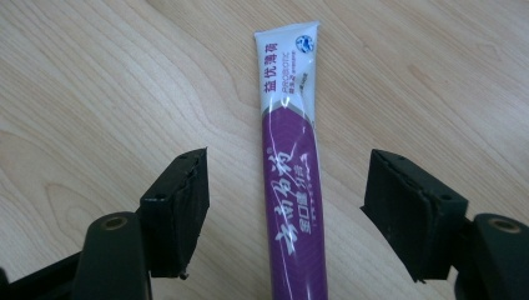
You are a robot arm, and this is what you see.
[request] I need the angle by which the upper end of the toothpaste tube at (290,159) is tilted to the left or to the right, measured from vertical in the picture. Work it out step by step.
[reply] Ends: upper (279,25); lower (302,299)
Result: 5° left
